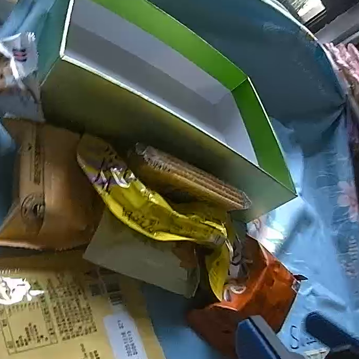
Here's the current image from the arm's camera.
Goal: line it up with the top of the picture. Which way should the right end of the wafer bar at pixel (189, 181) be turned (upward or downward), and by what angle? turn it upward by 23°
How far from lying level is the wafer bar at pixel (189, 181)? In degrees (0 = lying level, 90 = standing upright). 5°
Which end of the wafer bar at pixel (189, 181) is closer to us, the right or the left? the left end
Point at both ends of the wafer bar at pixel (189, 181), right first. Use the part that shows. (249, 208) and (127, 155)
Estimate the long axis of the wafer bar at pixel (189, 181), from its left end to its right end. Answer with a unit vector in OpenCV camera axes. x=0.74, y=0.30, z=0.61
